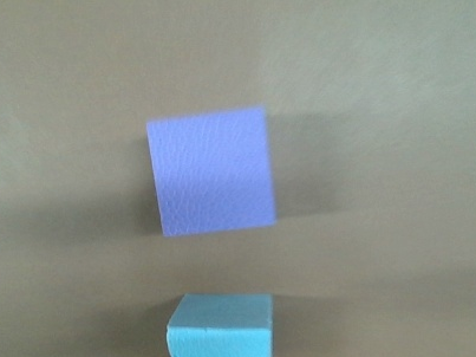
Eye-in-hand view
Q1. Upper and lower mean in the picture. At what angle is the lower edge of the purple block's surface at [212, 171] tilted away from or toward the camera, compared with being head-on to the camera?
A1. 3° away from the camera

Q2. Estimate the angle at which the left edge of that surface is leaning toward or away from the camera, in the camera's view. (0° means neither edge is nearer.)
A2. 7° away from the camera

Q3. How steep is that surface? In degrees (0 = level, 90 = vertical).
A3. 1°

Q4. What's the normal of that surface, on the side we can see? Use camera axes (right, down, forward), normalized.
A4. x=-0.07, y=0.07, z=-1.00

